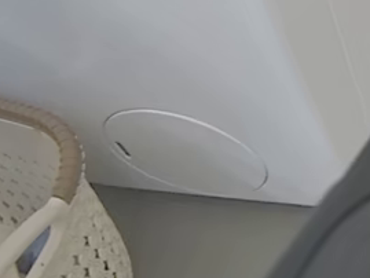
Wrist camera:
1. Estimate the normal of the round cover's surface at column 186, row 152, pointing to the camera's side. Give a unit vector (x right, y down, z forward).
(-0.39, 0.81, -0.43)
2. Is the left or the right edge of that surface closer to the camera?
Right
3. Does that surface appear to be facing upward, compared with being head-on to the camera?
No
